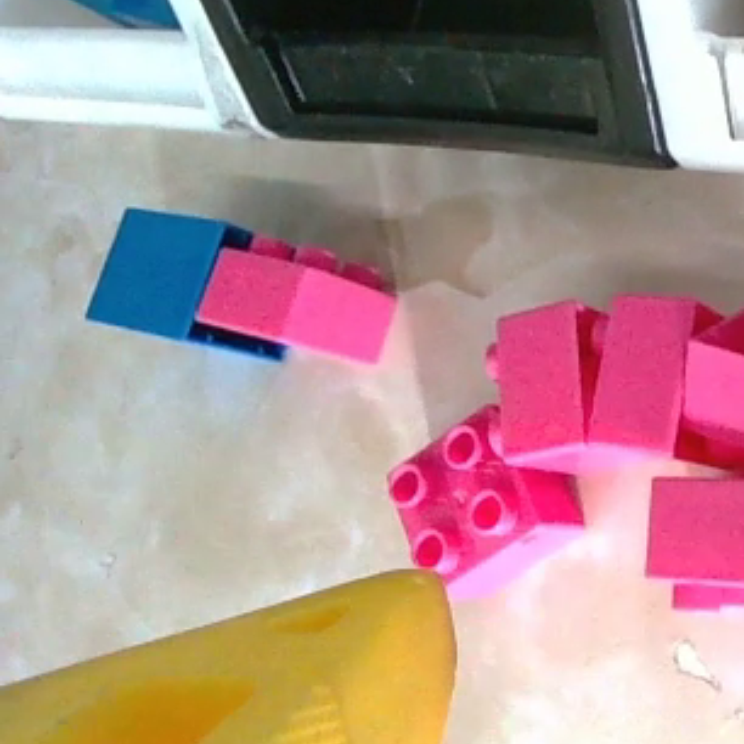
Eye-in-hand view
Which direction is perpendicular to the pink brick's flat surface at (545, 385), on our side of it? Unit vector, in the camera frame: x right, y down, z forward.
x=-0.66, y=-0.20, z=-0.72

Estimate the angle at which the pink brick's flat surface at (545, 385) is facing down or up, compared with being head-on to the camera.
12° up

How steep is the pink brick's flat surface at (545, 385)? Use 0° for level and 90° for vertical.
1°

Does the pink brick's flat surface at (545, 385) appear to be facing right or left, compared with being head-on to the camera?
left

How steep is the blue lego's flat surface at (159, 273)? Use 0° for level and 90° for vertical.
1°

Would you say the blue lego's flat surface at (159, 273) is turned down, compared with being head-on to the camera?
no

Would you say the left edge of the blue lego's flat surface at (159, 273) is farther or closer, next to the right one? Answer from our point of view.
farther

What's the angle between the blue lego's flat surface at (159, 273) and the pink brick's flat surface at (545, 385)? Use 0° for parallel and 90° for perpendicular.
0°

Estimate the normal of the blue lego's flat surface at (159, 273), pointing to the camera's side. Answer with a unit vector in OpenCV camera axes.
x=-0.66, y=-0.20, z=-0.72

